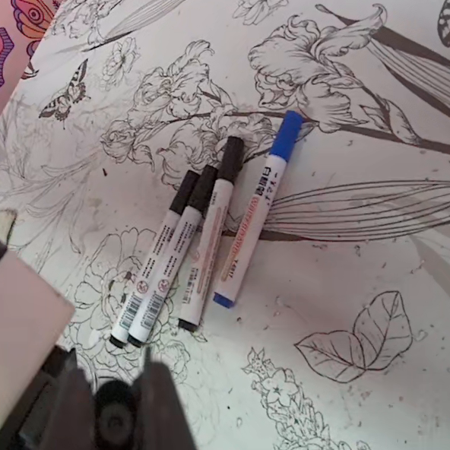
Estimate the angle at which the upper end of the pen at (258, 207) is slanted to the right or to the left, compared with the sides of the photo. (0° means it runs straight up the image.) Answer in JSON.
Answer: {"direction": "right", "degrees": 21}
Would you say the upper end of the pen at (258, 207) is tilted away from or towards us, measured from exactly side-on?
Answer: Away
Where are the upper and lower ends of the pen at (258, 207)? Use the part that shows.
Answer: (295, 112) and (221, 304)
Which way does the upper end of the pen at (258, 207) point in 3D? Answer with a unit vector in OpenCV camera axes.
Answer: [0.40, -0.91, 0.13]
